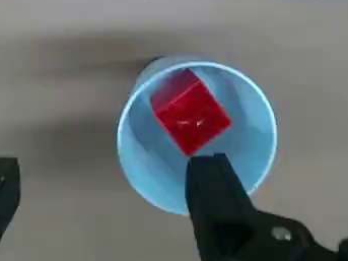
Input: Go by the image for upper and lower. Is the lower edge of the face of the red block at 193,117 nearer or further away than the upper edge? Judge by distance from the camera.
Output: Further away
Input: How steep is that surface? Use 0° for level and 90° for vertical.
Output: 5°
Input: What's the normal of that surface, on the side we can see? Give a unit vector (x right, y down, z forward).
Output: (0.07, 0.28, -0.96)
